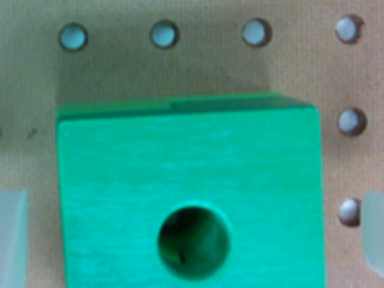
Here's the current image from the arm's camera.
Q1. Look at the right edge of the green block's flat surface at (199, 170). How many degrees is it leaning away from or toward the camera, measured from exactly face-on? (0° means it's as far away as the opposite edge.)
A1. 13 degrees away

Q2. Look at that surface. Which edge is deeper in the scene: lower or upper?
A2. Lower

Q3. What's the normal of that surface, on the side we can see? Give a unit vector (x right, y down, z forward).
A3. (0.21, 0.18, -0.96)

